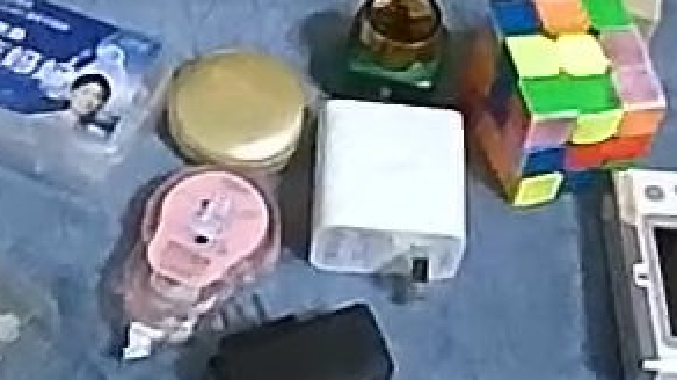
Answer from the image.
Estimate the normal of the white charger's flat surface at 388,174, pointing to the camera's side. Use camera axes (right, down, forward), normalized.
(0.12, -0.53, -0.84)
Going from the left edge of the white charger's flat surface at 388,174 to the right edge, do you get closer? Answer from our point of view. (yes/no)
no
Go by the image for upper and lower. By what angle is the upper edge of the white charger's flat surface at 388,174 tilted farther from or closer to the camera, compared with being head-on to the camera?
farther by 33 degrees
